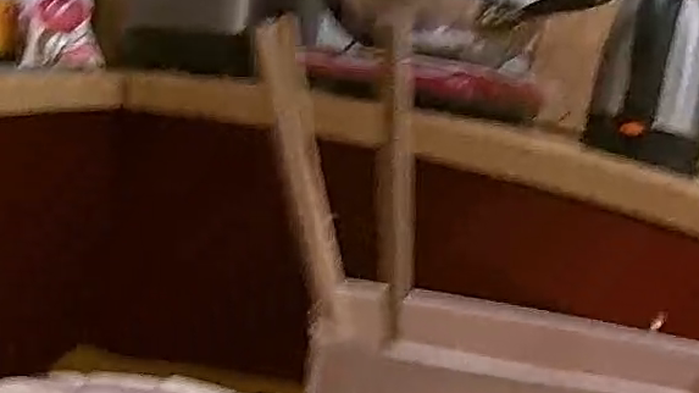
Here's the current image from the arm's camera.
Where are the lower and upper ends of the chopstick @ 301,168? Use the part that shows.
334,319 and 270,18

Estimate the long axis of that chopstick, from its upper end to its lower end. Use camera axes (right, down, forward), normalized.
[0.20, 0.97, 0.11]

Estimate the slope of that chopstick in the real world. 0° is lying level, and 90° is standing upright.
69°

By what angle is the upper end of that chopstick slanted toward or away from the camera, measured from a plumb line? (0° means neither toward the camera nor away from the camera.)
5° away

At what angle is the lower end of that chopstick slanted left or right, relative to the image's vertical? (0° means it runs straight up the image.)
12° right

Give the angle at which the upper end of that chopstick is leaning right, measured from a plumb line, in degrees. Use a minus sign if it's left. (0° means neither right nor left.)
-20

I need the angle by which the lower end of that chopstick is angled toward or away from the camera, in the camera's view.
4° away

